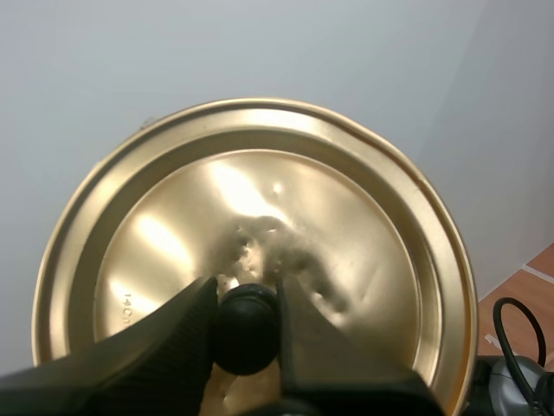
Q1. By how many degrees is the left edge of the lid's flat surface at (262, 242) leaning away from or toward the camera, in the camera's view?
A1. 4° away

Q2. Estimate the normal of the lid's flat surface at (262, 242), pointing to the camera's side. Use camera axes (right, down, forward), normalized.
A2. [-0.04, -0.07, -1.00]

